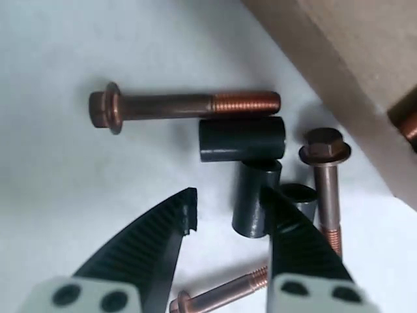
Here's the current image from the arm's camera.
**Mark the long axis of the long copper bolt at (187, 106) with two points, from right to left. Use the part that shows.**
(280, 102) and (88, 109)

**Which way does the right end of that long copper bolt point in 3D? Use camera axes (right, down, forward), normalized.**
(1.00, -0.04, 0.03)

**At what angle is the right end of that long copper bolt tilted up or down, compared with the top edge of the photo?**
Up by 2 degrees.

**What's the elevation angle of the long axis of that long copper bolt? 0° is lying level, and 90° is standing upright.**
4 degrees.

